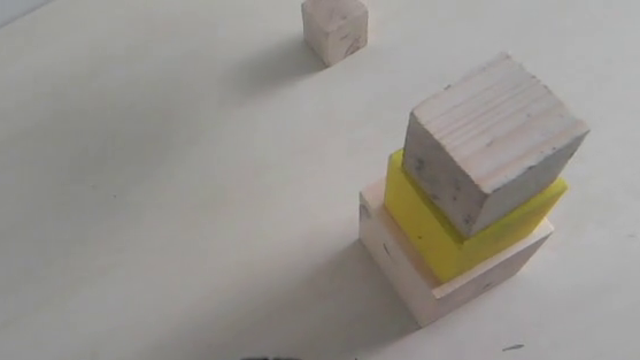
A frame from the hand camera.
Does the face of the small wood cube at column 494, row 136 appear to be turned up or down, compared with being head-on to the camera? up
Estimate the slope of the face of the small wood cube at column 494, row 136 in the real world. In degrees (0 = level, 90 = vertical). 0°
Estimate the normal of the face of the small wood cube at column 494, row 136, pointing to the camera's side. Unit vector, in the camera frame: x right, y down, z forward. (-0.07, -0.47, -0.88)
